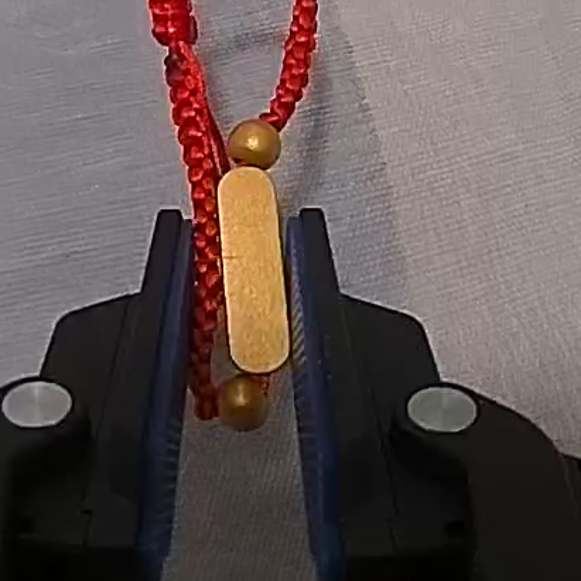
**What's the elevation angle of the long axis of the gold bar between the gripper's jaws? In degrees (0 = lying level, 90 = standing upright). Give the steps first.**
Ends: lower (259, 374); upper (246, 165)
Axis, upper to lower (right, down, forward): (0.08, 0.94, -0.33)
Up: (0.00, -0.26, -0.96)
Result: 4 deg.

